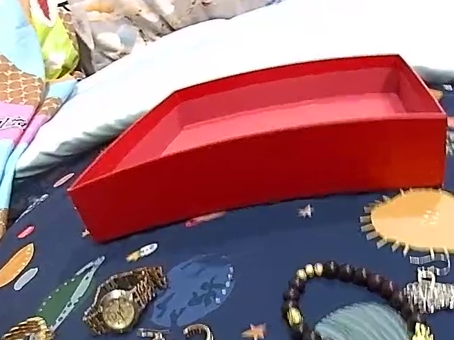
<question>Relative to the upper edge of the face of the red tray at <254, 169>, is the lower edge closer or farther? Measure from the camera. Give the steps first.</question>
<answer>Normal (right, down, forward): x=-0.17, y=0.46, z=-0.87
Result: farther</answer>
